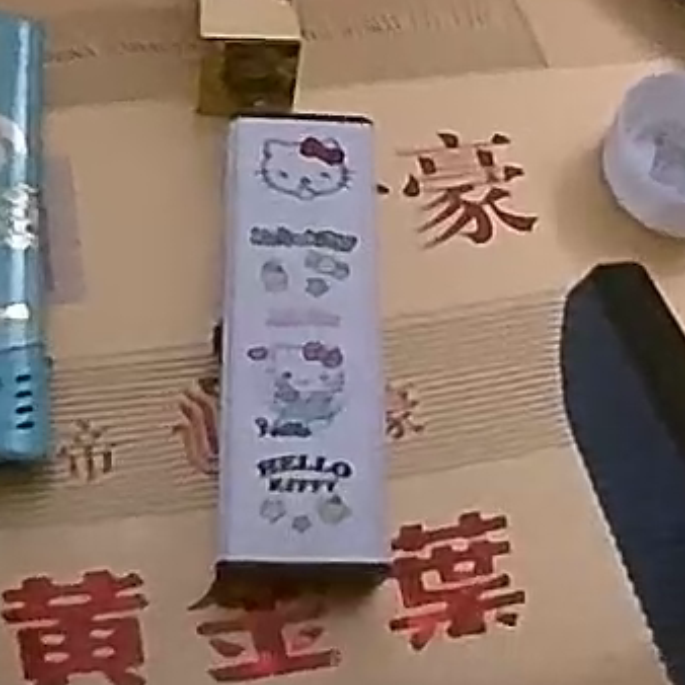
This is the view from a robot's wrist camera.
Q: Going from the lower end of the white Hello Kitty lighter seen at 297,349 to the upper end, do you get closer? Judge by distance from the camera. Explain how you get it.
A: Ends: upper 295,116; lower 297,582
Axis, lower to upper (right, down, forward): x=-0.03, y=-0.92, z=0.40
Result: No.
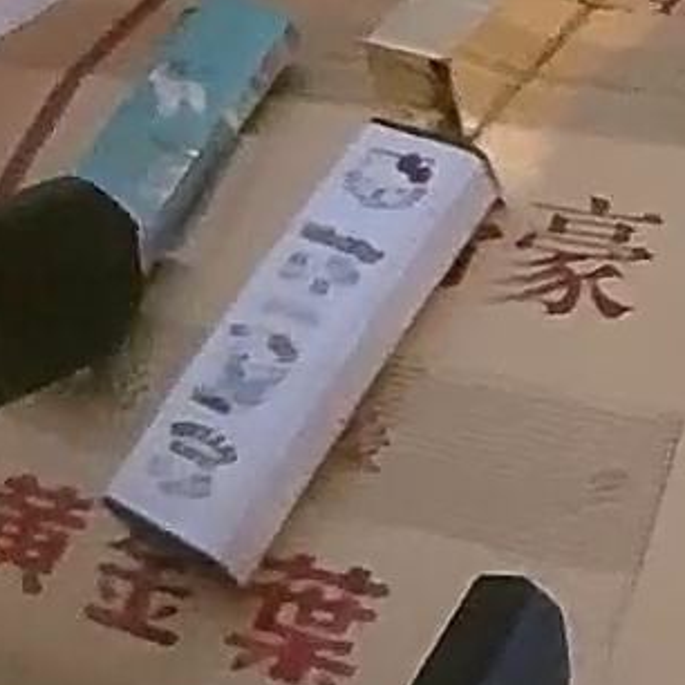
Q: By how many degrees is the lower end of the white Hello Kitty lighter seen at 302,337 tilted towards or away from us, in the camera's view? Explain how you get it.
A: Ends: lower 173,555; upper 440,124
Axis, upper to lower (right, down, forward): x=-0.51, y=0.80, z=-0.33
Result: 19° towards us.
